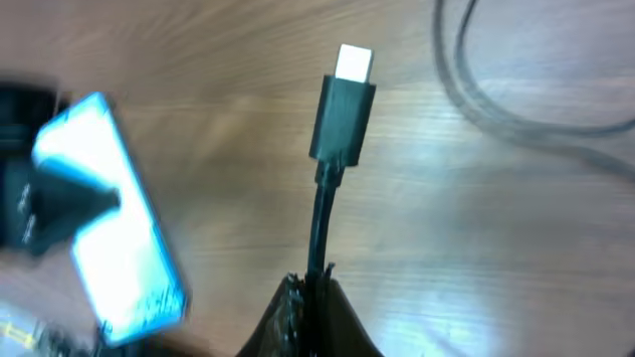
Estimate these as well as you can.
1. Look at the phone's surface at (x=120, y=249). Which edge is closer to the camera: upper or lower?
the upper edge
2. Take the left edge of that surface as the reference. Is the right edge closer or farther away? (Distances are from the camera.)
closer
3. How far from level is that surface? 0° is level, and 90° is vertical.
11°
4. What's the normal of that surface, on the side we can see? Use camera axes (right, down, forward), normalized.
x=-0.25, y=0.11, z=-0.96
